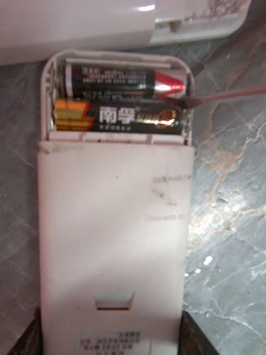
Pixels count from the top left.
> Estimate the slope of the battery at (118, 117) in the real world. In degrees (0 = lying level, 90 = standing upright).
0 degrees
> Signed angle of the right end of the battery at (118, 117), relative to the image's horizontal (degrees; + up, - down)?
-2
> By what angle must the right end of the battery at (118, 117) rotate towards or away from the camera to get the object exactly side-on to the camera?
turn it towards the camera by 5 degrees
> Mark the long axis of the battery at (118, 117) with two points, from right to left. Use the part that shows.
(185, 120) and (53, 115)
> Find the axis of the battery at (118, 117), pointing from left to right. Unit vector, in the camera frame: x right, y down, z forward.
[0.99, 0.02, 0.14]
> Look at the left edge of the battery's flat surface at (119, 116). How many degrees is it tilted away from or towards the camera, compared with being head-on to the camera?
towards by 5 degrees
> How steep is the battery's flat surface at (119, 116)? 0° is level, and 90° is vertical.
2 degrees
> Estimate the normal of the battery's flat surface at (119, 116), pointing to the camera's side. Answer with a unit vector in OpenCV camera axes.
[0.14, 0.01, -0.99]
